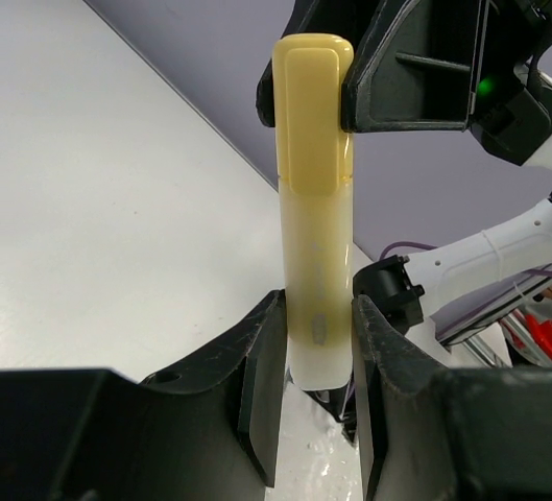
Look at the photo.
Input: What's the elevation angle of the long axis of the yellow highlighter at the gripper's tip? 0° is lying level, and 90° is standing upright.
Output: 44 degrees
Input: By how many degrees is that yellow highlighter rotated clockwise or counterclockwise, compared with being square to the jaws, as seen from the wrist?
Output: counterclockwise by 1 degree
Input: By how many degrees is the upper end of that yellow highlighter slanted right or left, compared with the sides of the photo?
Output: left by 2 degrees
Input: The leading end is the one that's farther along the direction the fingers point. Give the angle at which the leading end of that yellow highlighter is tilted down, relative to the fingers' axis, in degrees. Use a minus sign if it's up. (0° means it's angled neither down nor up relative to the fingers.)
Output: -63
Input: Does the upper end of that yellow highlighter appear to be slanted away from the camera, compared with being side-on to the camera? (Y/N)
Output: N
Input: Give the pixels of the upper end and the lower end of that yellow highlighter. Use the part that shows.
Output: <308, 33> and <323, 389>
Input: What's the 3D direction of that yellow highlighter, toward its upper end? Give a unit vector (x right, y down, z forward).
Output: x=-0.08, y=-0.92, z=-0.38
